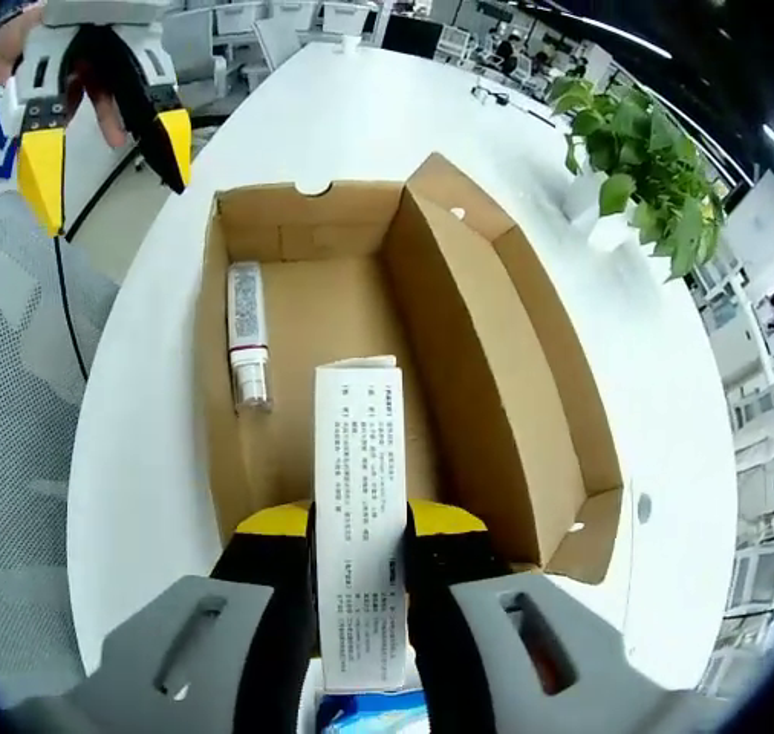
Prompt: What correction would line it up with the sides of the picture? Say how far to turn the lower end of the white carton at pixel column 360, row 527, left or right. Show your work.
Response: Ends: lower column 365, row 692; upper column 356, row 357
Result: Turn it left by 2 degrees

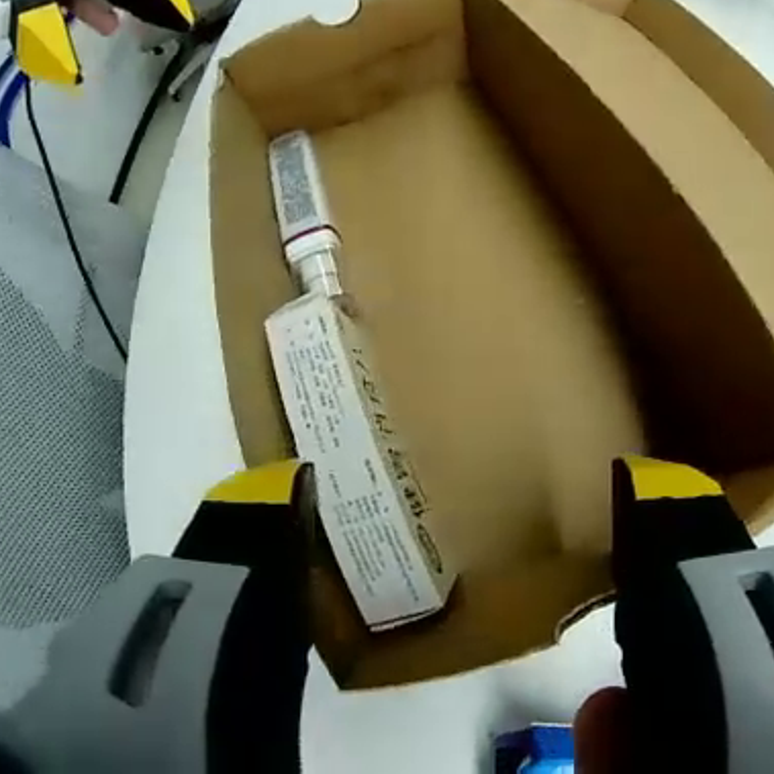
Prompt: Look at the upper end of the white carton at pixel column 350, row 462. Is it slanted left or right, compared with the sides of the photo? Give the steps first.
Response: Ends: upper column 299, row 297; lower column 418, row 618
Result: Left

